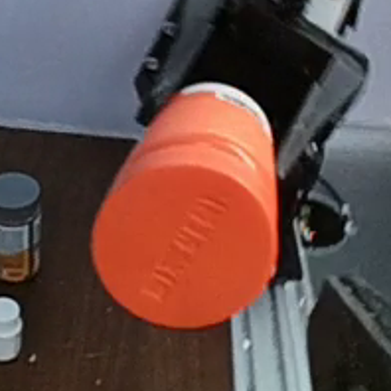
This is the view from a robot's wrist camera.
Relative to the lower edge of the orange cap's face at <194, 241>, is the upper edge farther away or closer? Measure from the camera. closer
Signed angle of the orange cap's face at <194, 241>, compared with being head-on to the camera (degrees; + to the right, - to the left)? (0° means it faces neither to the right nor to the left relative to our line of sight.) -3
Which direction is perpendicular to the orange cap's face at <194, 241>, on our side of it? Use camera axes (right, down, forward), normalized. x=-0.04, y=0.40, z=-0.91
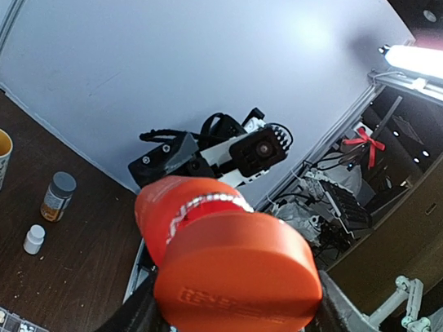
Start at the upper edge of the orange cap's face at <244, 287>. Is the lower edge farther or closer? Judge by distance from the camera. farther
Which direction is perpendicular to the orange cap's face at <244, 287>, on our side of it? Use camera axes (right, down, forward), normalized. x=-0.06, y=0.36, z=-0.93
